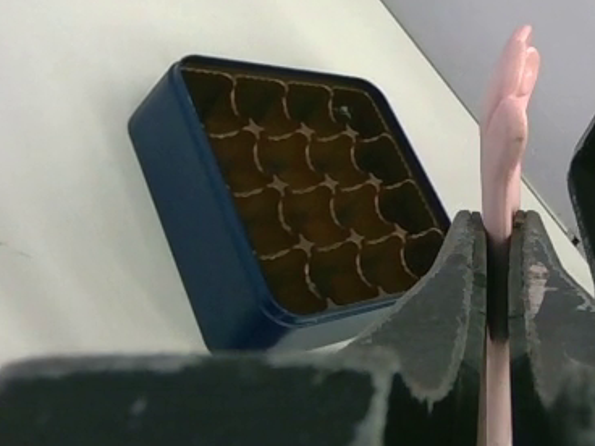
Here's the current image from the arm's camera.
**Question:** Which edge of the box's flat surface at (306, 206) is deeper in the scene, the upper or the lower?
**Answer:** the upper edge

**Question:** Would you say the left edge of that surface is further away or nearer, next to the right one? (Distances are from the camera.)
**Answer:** nearer

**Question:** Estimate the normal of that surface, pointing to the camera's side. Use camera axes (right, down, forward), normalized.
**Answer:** (0.52, -0.52, -0.68)

